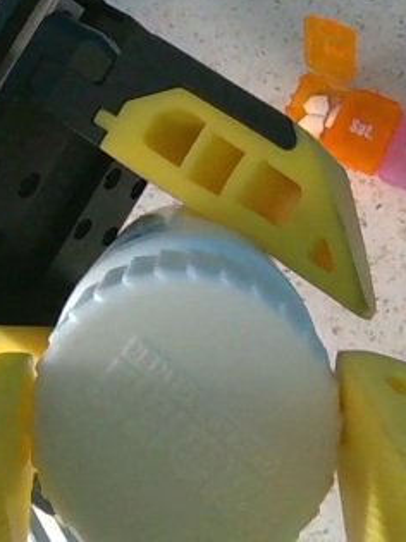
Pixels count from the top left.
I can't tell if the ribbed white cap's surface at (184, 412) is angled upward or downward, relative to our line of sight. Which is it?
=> Down.
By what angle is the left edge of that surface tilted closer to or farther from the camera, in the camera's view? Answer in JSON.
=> {"direction": "farther", "degrees": 2}
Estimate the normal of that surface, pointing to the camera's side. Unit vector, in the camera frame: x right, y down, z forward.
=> (0.00, 0.20, -0.98)
